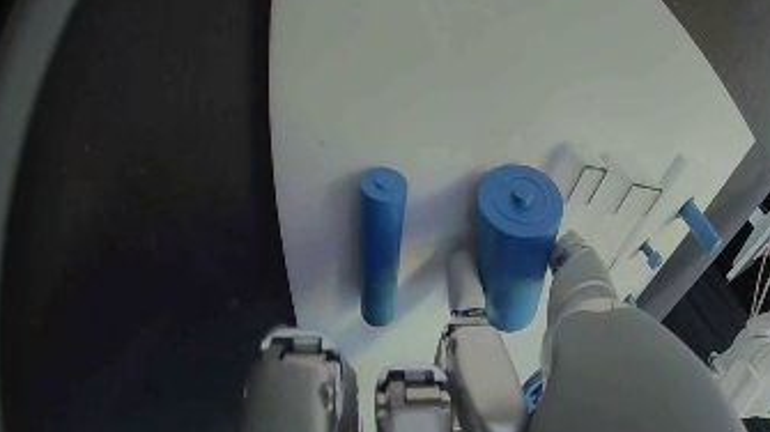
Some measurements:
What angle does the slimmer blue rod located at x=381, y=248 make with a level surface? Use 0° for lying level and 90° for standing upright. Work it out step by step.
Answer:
Ends: upper x=387, y=170; lower x=378, y=325
Axis, lower to upper (right, down, forward): x=0.07, y=-0.80, z=-0.60
Up: x=0.29, y=0.58, z=-0.76
Result: 0 deg
